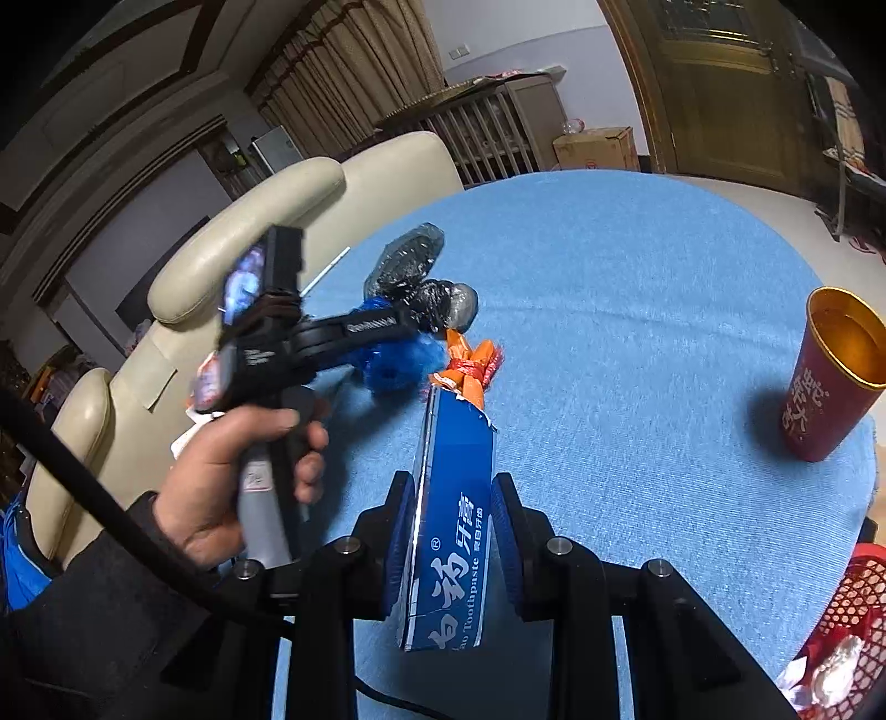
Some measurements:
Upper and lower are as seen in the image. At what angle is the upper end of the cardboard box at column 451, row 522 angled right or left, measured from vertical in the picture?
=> Right by 4°
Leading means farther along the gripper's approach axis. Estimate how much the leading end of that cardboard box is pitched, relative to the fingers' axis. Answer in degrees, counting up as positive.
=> 50
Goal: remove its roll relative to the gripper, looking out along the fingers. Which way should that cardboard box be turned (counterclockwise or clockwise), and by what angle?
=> Turn it counterclockwise by 5°
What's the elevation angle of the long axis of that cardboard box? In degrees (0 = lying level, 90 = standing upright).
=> 14°
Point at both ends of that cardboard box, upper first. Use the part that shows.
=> column 459, row 388 and column 442, row 654
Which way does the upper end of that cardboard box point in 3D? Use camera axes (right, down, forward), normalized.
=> x=0.07, y=-0.86, z=0.51
